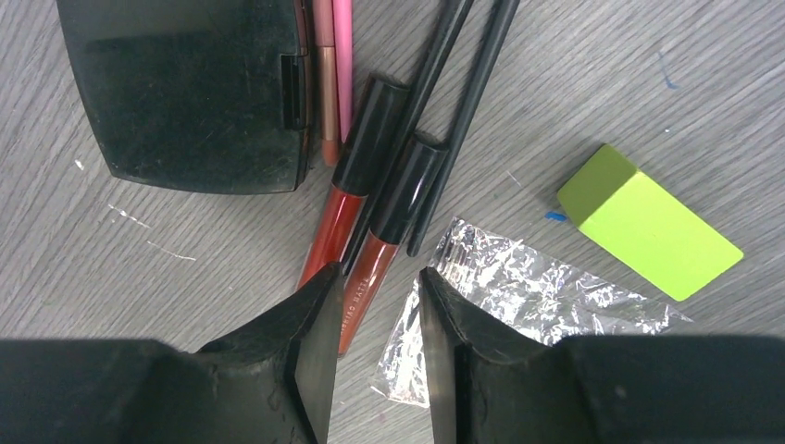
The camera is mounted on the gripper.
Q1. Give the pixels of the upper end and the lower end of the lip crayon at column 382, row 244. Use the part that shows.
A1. column 427, row 137 and column 336, row 354

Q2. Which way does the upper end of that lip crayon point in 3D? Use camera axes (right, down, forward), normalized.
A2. (0.34, -0.81, -0.47)

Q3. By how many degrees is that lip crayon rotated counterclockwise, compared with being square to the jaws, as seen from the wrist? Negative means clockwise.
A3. -21

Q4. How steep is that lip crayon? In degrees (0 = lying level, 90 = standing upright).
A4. 1 deg

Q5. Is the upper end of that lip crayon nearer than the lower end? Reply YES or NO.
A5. YES

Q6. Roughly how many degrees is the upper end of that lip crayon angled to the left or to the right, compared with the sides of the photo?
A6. 23 deg to the right

